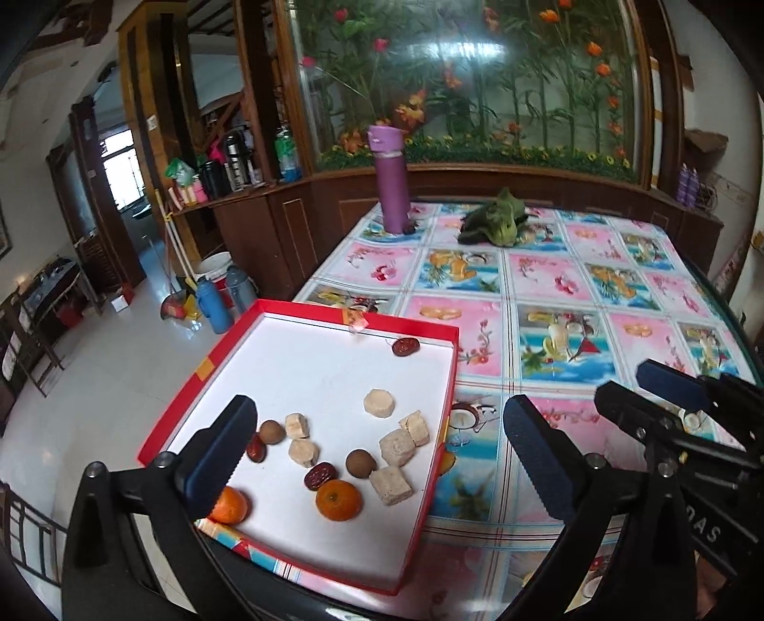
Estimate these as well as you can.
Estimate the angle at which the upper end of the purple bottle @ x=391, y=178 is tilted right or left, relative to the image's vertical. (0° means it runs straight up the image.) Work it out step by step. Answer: Ends: upper x=384, y=124; lower x=397, y=234
Result: left by 6°
